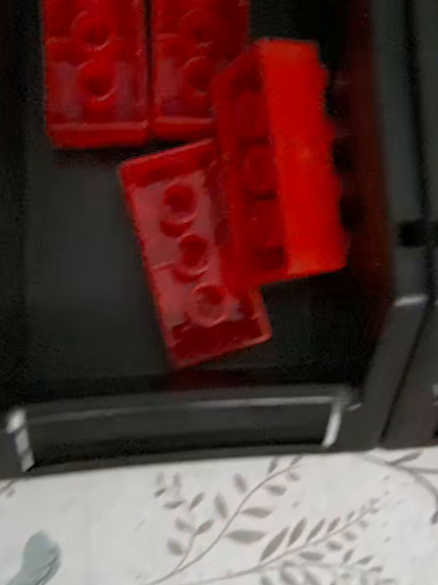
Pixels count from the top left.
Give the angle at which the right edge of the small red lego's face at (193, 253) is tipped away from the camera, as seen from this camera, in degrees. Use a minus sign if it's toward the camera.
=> -2
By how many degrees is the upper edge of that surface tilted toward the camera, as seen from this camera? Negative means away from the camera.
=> -6
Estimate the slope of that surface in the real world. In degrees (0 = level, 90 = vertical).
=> 8°
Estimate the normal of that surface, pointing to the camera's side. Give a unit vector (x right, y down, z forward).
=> x=0.00, y=-0.05, z=-1.00
